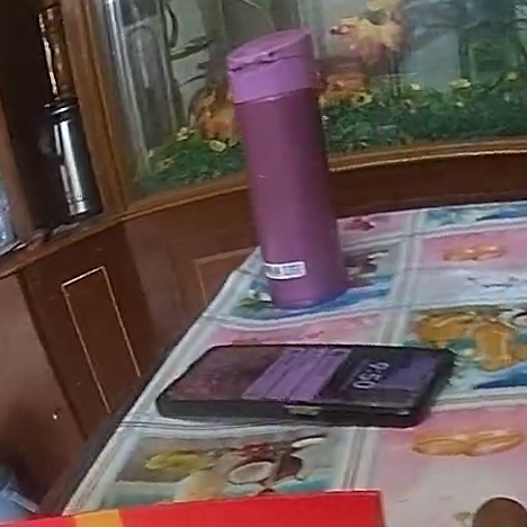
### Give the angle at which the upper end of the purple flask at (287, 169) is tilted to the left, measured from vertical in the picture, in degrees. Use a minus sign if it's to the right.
8

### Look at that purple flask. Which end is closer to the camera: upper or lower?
The upper end

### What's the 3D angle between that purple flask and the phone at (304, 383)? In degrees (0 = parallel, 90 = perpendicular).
89°

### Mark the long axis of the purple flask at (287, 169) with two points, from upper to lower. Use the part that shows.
(271, 33) and (308, 307)

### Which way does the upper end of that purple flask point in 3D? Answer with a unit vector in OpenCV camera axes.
x=-0.20, y=-0.95, z=-0.26

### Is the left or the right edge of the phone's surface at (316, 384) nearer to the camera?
The right edge

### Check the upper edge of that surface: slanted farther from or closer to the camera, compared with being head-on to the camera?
Farther from the camera

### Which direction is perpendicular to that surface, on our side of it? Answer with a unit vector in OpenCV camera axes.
x=-0.19, y=-0.94, z=-0.29

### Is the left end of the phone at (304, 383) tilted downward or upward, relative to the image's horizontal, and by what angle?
Upward by 1°

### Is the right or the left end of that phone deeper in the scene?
The left end

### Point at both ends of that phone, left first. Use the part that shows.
(156, 384) and (451, 391)

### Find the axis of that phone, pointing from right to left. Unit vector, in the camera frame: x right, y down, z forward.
x=-0.87, y=0.03, z=0.50

